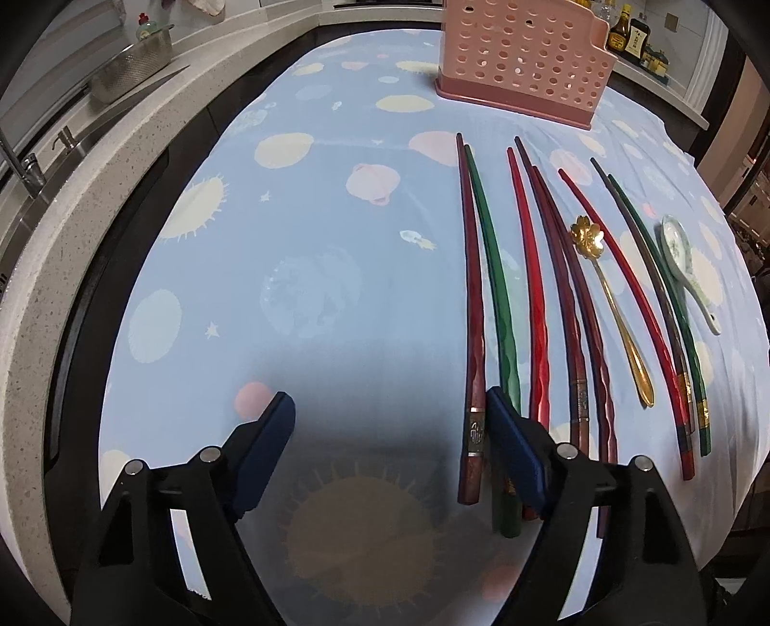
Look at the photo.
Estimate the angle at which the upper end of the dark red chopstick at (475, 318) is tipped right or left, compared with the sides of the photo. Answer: 1° left
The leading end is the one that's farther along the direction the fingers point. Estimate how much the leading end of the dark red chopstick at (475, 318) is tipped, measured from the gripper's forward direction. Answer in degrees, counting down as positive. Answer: -49
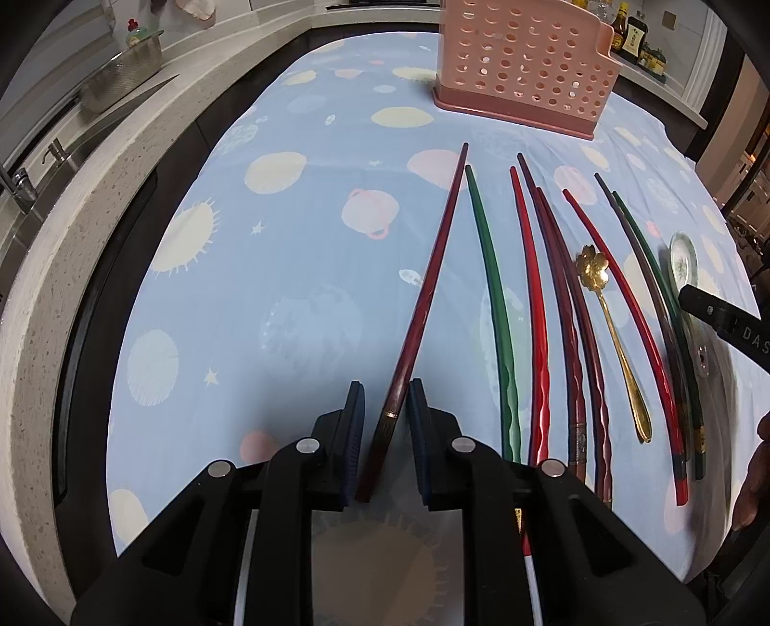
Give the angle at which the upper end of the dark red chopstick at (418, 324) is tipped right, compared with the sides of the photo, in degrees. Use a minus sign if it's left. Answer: 16
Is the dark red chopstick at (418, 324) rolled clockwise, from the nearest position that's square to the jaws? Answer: yes
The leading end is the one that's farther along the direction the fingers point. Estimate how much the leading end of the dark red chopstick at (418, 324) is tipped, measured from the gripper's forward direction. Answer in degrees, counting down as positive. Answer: -50
